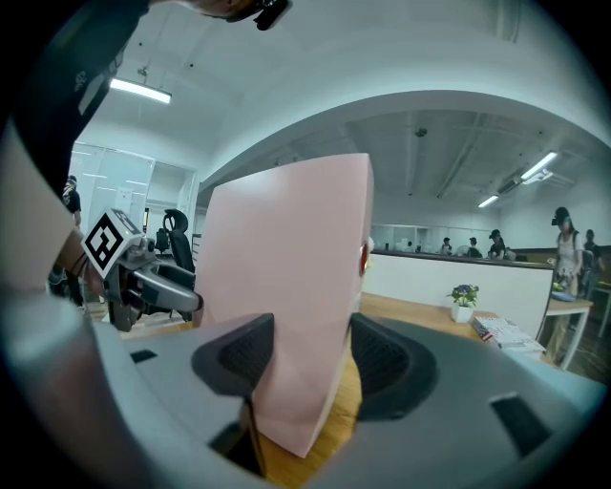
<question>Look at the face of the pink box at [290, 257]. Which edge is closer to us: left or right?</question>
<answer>right</answer>
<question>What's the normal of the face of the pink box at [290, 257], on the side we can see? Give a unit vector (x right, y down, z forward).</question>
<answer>[-0.46, -0.18, -0.87]</answer>
